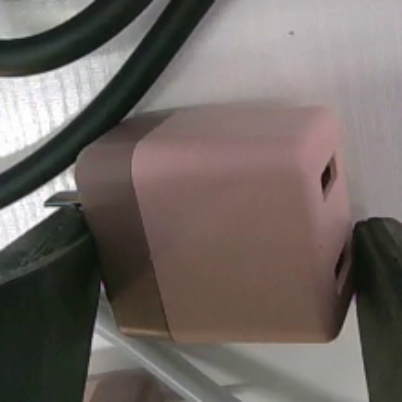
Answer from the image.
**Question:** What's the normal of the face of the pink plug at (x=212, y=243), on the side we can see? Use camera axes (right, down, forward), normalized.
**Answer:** x=-0.33, y=0.40, z=-0.86

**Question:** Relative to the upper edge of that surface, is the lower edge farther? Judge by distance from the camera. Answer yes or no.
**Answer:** yes

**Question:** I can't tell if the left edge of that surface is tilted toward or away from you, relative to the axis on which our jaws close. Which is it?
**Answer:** away

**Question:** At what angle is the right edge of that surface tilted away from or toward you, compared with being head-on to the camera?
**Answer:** toward by 21 degrees

